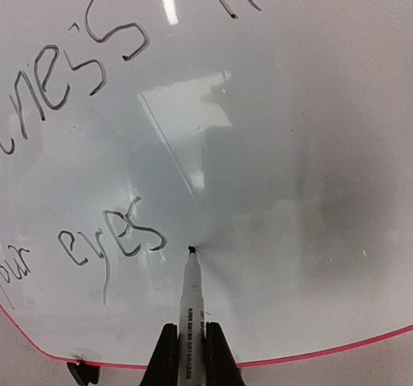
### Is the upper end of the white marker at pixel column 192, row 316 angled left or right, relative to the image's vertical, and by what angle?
1 degree right.

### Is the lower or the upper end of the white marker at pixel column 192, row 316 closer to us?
The lower end.

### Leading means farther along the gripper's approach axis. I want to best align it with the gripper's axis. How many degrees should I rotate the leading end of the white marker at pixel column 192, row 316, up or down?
Turn it 14 degrees up.

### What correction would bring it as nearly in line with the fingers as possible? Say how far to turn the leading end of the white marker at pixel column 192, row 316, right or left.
0 degrees.

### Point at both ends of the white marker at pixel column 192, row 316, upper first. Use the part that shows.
column 193, row 247 and column 191, row 385

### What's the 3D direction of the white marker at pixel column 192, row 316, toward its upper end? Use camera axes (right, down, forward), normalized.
x=-0.04, y=-0.21, z=0.98

